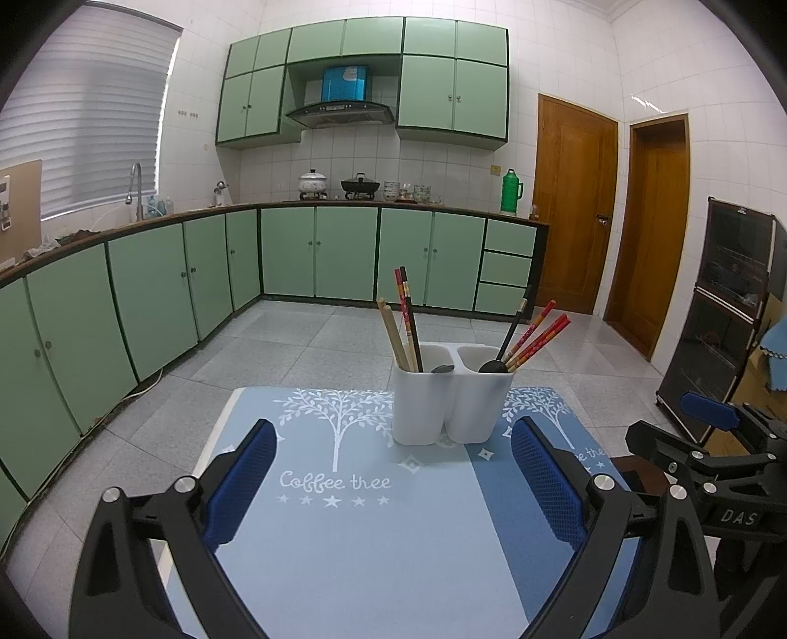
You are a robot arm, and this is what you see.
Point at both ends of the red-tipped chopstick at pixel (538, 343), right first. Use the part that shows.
(567, 315) and (508, 370)

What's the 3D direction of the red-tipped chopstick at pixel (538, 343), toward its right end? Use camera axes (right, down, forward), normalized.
(0.43, -0.66, -0.62)

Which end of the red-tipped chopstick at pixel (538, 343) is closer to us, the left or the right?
right

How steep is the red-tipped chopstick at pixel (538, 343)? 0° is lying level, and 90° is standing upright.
61°

